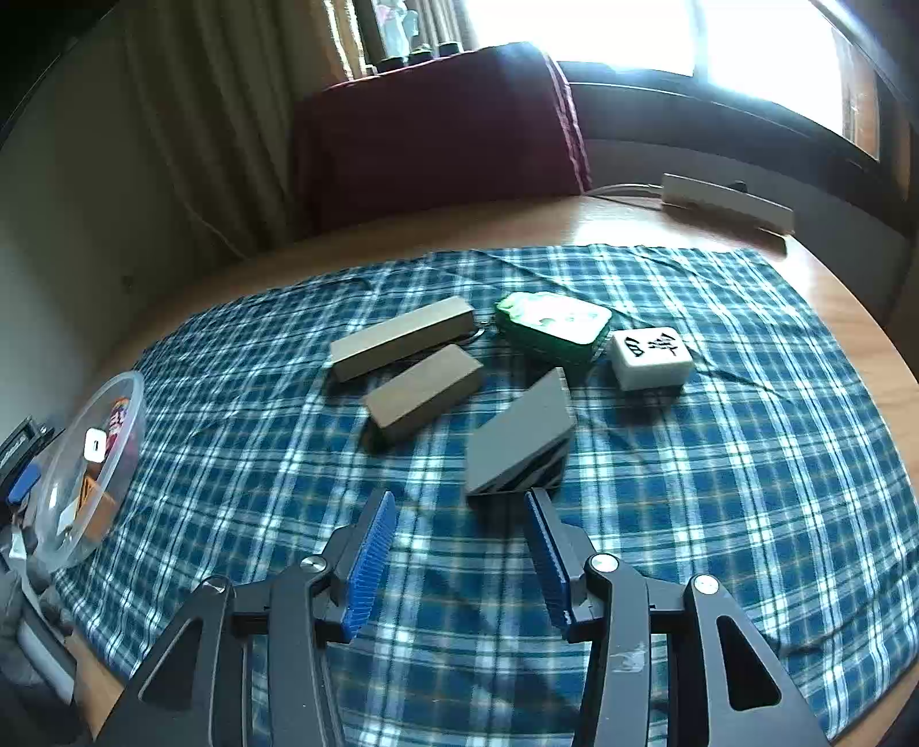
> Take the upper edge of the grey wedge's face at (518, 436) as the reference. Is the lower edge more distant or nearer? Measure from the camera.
nearer
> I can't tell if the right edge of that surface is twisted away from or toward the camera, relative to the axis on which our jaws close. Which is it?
toward
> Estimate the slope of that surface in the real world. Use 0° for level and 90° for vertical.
41 degrees
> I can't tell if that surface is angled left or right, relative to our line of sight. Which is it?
left
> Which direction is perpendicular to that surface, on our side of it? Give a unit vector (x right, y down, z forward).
x=-0.78, y=-0.46, z=-0.43
